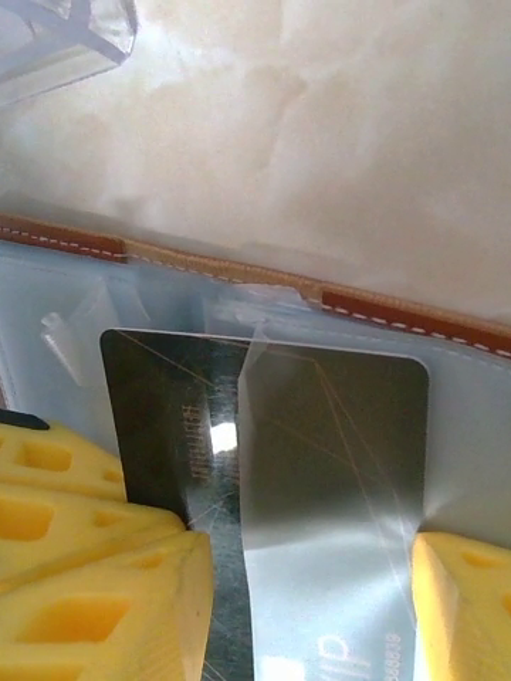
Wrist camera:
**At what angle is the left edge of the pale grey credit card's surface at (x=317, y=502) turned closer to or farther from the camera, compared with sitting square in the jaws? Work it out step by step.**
Normal (right, down, forward): [-0.41, 0.38, -0.83]
Line between the fingertips: [1.00, 0.00, -0.10]
Result: farther from the camera by 19 degrees

